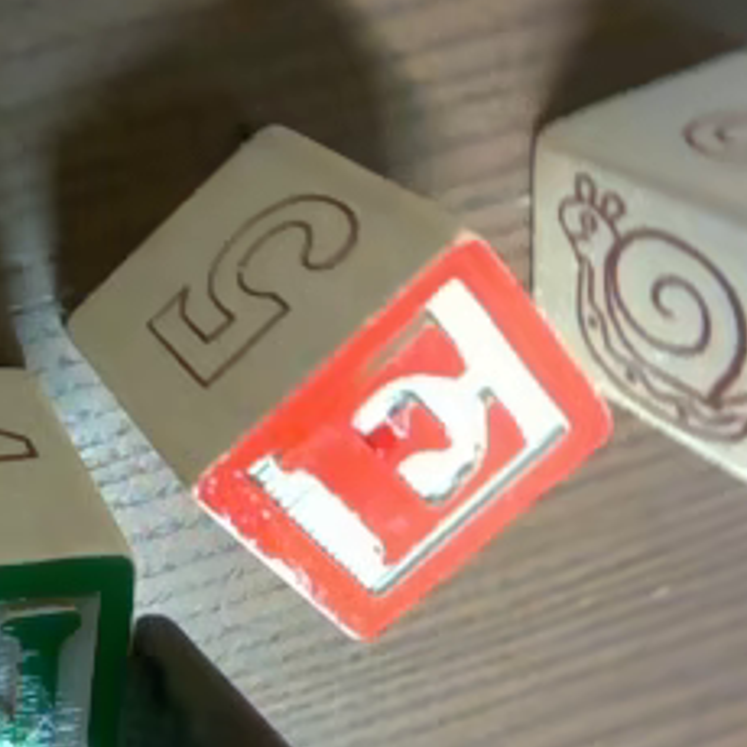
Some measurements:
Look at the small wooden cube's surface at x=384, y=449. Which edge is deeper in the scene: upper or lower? the lower edge
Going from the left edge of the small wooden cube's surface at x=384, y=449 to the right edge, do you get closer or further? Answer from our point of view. further
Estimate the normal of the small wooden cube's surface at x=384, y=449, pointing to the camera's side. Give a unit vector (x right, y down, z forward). [0.56, 0.45, -0.70]
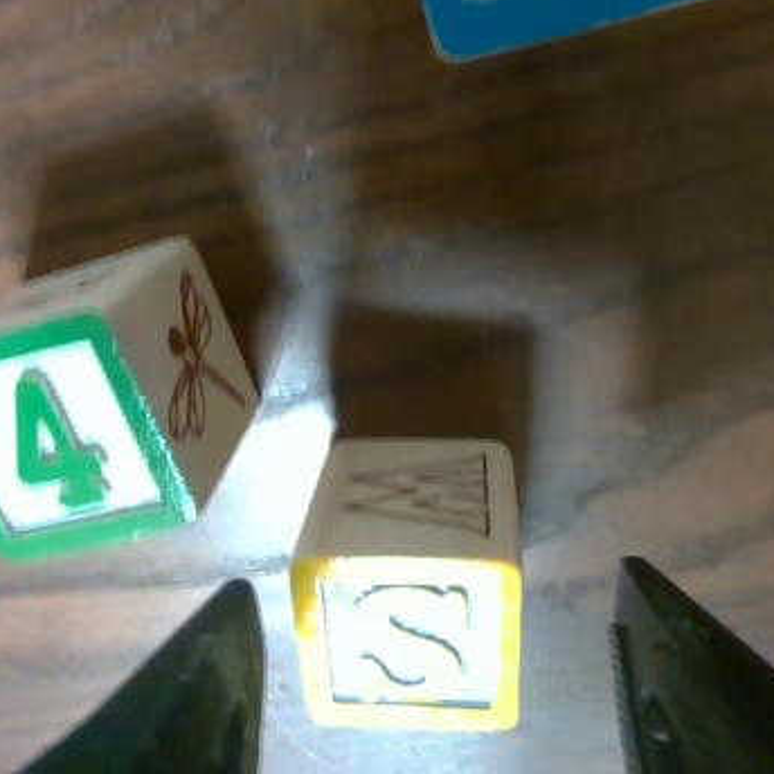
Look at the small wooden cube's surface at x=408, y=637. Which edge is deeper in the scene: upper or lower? the lower edge
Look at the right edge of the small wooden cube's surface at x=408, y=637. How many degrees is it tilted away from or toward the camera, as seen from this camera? 6 degrees toward the camera
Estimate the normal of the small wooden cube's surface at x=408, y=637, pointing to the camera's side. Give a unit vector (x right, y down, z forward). [-0.11, 0.36, -0.93]
